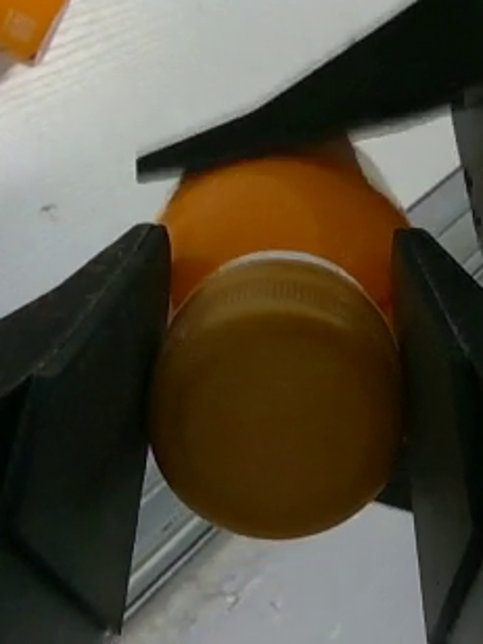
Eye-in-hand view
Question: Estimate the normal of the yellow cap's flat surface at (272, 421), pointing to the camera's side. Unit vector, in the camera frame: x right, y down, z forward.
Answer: (-0.03, 0.24, -0.97)

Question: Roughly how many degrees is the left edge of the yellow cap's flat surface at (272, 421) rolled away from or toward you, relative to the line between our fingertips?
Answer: Toward me by 3 degrees

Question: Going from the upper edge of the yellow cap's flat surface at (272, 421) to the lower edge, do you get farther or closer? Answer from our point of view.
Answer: Farther

